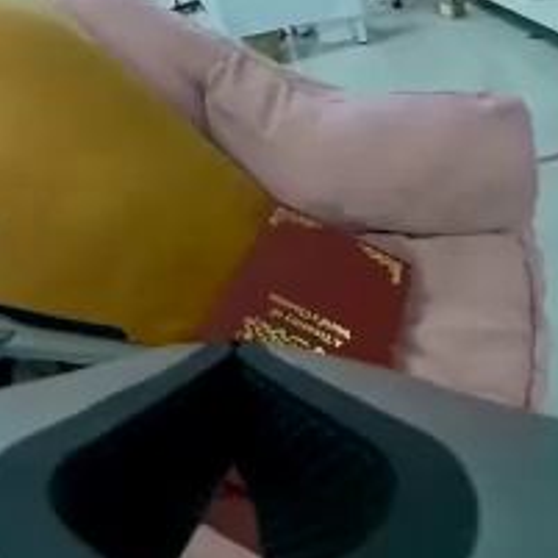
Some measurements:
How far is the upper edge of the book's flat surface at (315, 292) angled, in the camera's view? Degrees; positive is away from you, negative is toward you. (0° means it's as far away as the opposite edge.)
27

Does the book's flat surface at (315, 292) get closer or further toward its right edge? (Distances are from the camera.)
further

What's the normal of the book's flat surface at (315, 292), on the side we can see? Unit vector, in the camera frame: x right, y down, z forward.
(0.22, -0.47, -0.86)

